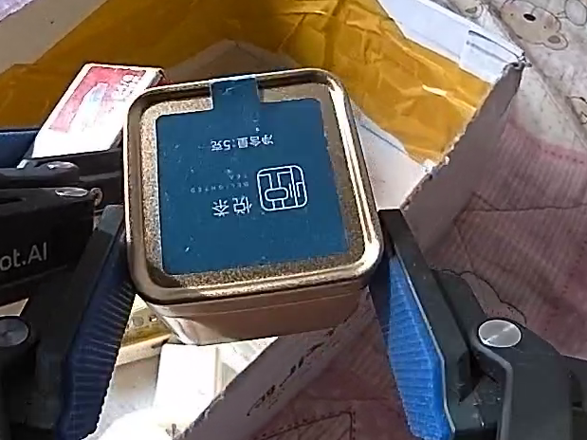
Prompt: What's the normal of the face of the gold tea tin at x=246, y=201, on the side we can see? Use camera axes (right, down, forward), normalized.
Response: x=0.02, y=-0.32, z=-0.95

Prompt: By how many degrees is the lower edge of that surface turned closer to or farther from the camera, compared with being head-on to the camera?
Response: Closer to the camera by 21 degrees.

